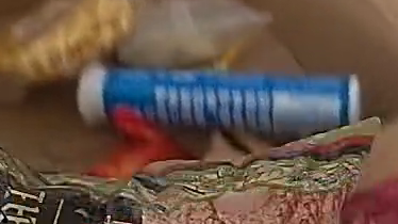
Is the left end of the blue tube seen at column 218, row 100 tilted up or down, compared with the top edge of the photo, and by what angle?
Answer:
5 degrees up.
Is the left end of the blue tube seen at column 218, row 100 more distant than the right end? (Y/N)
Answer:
Y
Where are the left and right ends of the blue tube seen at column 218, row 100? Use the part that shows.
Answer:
column 78, row 87 and column 358, row 113
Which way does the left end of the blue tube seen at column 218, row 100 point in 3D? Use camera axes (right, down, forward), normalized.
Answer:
(-0.95, -0.10, 0.29)
